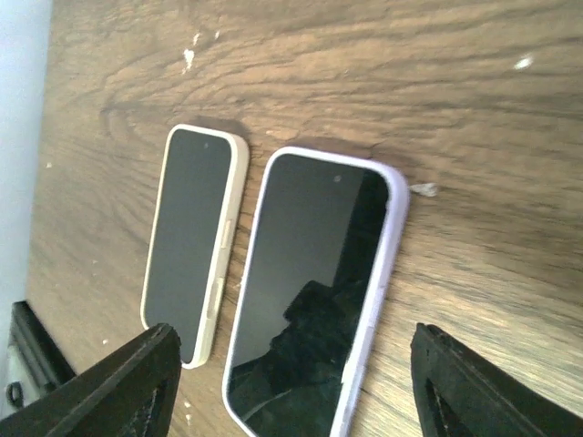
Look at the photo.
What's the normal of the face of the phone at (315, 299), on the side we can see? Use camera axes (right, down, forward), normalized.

(-0.66, -0.02, -0.75)

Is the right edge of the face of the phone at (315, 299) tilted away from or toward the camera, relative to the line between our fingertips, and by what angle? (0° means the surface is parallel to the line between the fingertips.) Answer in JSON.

{"direction": "toward", "degrees": 41}

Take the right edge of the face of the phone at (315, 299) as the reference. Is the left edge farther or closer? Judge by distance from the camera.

Farther

